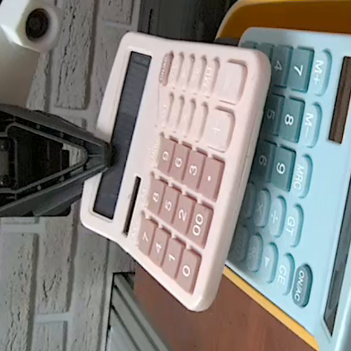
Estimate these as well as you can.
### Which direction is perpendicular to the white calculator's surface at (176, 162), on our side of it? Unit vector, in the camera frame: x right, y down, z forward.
[-0.86, -0.13, -0.49]

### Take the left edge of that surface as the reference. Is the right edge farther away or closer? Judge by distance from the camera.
Closer

